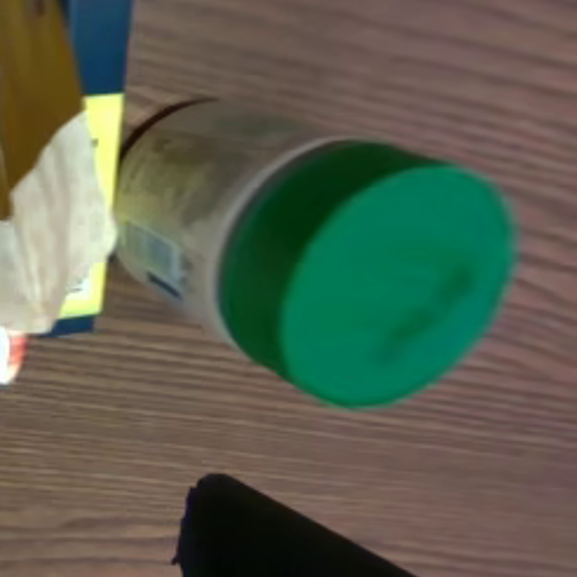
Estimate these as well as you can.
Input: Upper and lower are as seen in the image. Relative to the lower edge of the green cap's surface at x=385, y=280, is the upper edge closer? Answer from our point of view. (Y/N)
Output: Y
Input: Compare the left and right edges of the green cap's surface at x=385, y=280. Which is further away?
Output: the right edge
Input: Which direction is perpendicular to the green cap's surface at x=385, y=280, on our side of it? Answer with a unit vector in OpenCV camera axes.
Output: x=0.64, y=0.37, z=-0.67
